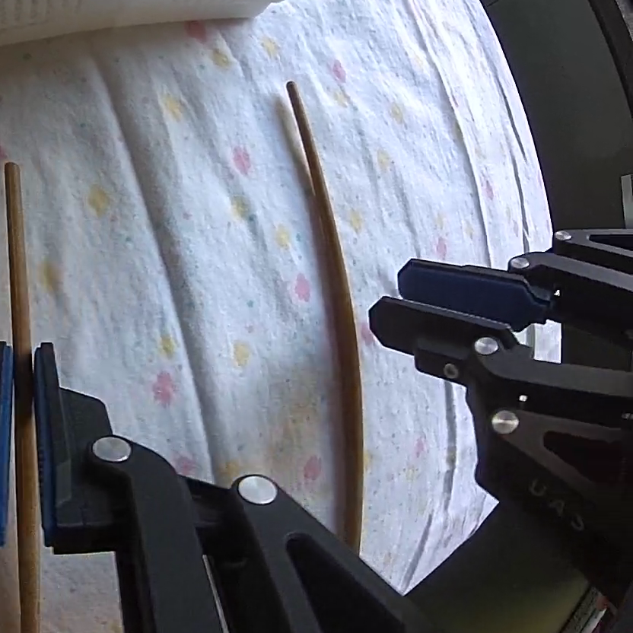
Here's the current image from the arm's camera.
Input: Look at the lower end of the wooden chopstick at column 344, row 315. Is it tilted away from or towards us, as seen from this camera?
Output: Away.
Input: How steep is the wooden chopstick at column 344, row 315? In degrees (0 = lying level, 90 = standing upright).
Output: 1°.
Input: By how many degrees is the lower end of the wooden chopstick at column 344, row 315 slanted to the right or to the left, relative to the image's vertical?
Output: Right by 7°.
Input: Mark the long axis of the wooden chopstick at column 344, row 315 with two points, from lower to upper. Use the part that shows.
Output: column 347, row 553 and column 286, row 82
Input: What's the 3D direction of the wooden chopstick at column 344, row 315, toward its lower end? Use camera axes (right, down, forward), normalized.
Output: [0.17, 0.95, 0.25]
